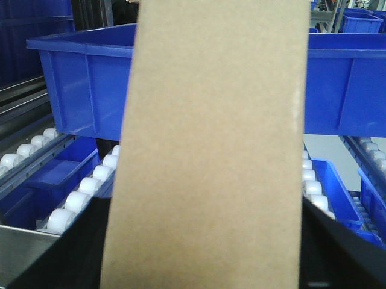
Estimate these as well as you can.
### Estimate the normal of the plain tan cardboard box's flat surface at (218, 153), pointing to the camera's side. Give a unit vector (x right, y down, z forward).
(-0.07, -0.06, -1.00)

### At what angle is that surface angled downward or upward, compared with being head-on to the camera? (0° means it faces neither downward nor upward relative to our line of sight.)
2° upward

